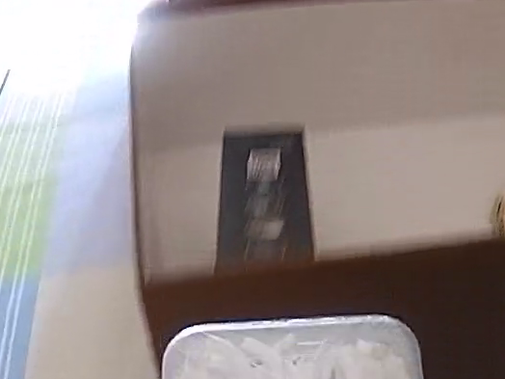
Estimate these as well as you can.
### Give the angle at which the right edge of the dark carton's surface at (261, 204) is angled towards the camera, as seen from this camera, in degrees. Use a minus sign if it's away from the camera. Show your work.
Normal (right, down, forward): [-0.03, -0.78, -0.62]
Result: 2

